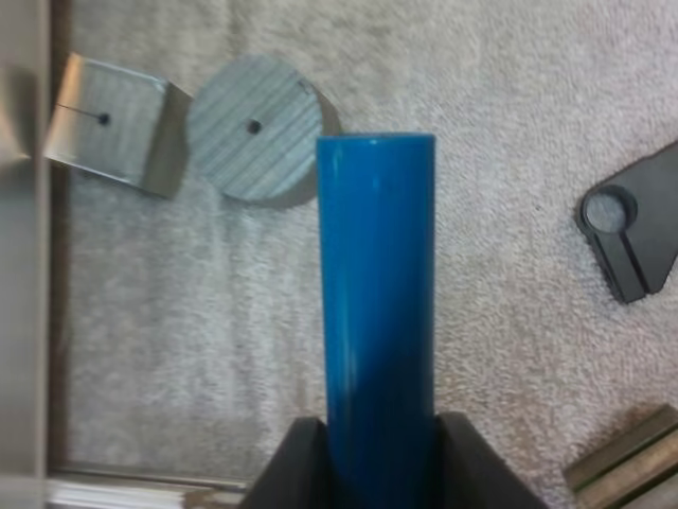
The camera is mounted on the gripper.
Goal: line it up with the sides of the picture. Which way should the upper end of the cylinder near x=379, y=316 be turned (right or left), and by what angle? turn it 2 degrees left
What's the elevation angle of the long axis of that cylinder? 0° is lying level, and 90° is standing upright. 11 degrees
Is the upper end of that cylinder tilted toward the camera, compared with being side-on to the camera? yep
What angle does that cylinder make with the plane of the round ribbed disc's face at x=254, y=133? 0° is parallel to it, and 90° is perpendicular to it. 9 degrees
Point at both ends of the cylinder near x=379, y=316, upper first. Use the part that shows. x=384, y=134 and x=374, y=508
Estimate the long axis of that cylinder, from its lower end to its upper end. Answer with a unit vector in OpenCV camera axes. (0.01, -0.99, -0.17)
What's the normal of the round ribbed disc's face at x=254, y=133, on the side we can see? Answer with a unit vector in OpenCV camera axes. (-0.25, 0.01, -0.97)
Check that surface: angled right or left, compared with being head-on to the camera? left
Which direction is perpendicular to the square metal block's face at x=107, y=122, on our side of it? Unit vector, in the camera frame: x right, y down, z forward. (-0.25, 0.00, -0.97)
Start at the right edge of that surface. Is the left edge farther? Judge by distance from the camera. yep
